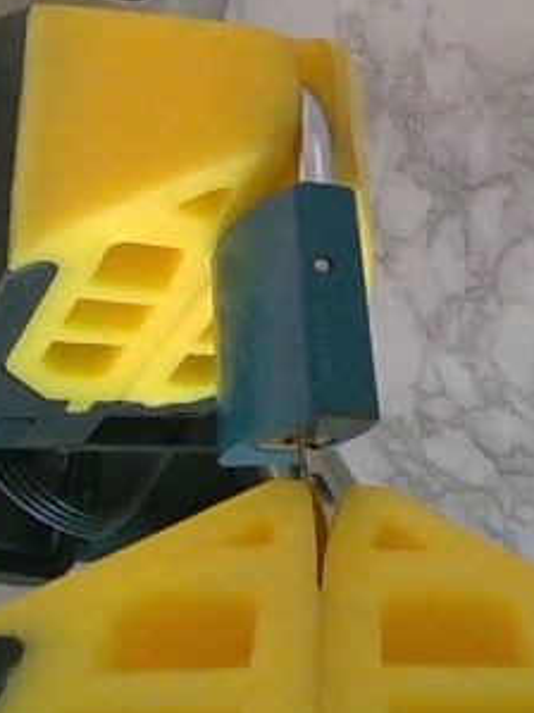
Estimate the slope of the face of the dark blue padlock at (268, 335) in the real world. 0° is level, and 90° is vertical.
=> 10°
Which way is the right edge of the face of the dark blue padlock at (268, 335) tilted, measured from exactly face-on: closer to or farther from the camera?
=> closer to the camera
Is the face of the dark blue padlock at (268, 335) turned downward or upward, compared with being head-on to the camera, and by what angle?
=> upward by 6°
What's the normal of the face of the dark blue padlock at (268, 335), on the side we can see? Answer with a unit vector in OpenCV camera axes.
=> (-0.87, -0.04, -0.50)
